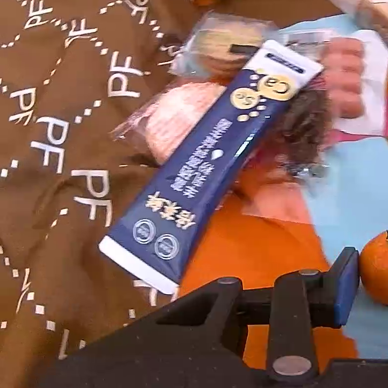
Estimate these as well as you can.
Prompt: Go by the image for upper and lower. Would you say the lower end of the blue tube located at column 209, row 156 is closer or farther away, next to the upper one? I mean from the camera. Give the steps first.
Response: Ends: lower column 132, row 276; upper column 299, row 45
Axis, upper to lower (right, down, forward): [-0.55, 0.78, -0.31]
Result: Closer.

